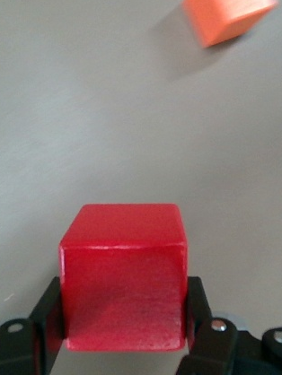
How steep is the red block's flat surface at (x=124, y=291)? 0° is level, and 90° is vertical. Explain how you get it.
Normal (right, down, forward): x=-0.01, y=0.18, z=-0.98
Up: x=0.23, y=-0.03, z=-0.97
Result: 18°.
